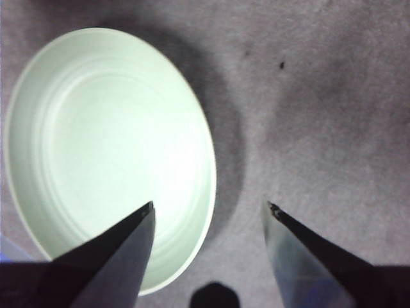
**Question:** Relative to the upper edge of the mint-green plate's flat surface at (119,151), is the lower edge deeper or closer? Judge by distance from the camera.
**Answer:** Deeper

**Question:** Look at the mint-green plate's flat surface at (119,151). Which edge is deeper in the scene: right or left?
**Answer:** Left

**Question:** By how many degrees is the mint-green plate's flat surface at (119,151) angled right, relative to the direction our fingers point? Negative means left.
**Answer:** -27

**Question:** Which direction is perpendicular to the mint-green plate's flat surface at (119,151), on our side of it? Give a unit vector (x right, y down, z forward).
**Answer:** [-0.46, 0.15, -0.87]

